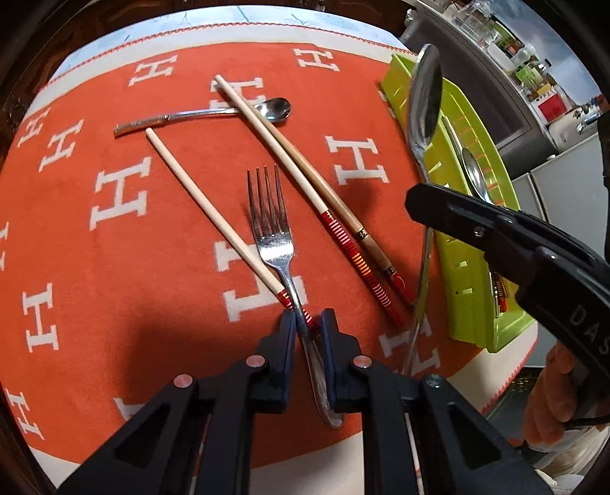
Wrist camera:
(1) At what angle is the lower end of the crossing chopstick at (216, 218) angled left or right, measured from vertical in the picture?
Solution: Right by 40°.
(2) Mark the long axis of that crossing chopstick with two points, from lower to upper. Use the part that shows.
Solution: (294, 305) and (146, 128)
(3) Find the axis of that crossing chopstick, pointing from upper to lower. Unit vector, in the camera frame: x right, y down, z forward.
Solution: (0.67, 0.74, 0.01)
